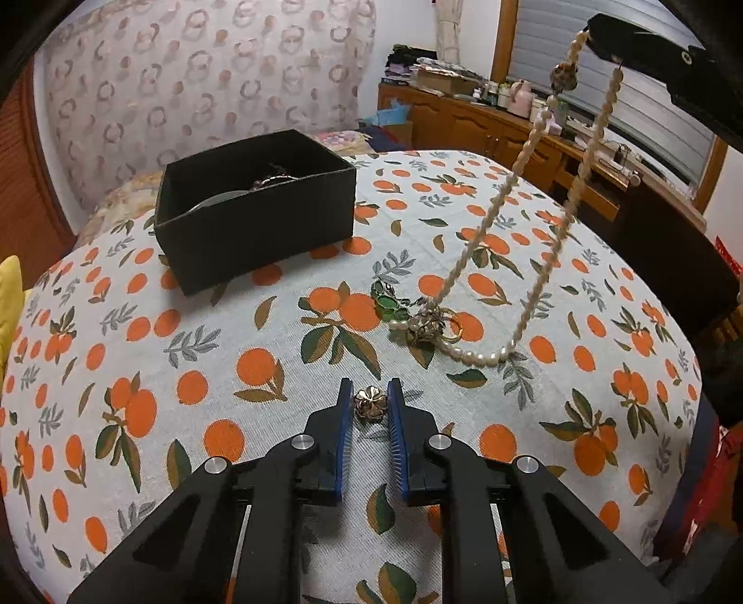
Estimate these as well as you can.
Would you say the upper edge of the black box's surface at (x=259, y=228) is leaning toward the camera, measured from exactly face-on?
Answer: yep
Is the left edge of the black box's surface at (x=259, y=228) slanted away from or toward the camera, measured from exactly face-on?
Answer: toward
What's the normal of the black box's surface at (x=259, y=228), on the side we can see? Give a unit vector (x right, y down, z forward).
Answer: (0.52, 0.68, -0.52)
